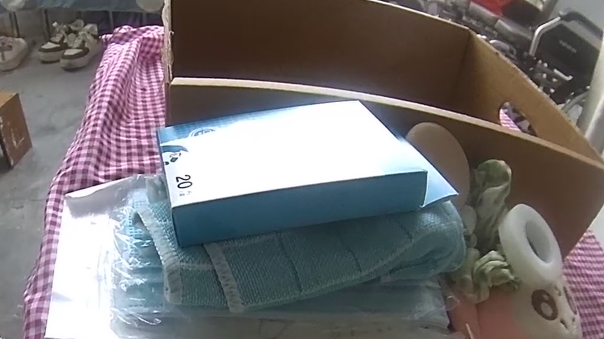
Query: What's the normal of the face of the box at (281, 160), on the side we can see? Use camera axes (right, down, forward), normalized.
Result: [0.01, -0.84, -0.55]
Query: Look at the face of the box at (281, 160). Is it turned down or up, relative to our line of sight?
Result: up
